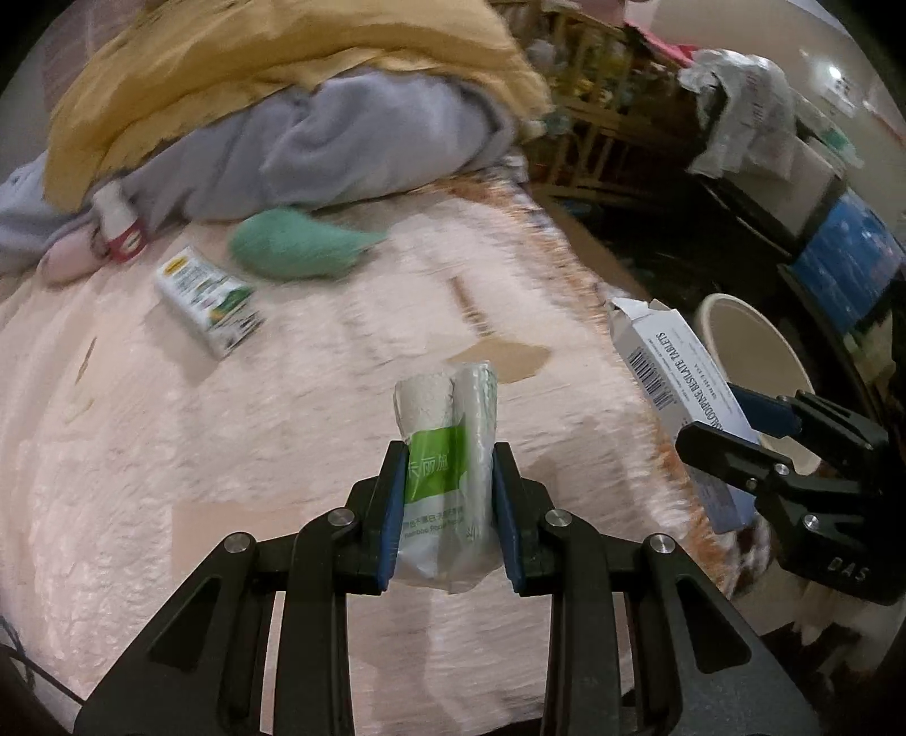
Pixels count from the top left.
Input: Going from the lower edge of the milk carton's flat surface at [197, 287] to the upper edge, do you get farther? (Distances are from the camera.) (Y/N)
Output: Y
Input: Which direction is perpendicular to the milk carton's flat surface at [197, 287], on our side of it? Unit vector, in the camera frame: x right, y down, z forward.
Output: (0.13, -0.53, -0.84)
